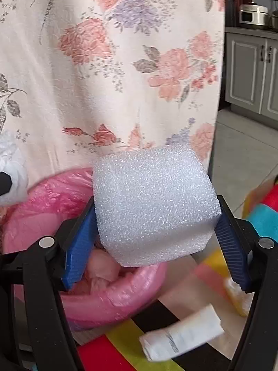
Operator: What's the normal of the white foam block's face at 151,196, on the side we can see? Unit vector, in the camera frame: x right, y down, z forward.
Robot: (-0.07, -0.50, -0.86)
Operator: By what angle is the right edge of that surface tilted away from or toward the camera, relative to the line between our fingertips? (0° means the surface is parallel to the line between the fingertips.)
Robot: 1° toward
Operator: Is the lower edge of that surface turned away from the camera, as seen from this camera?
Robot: no
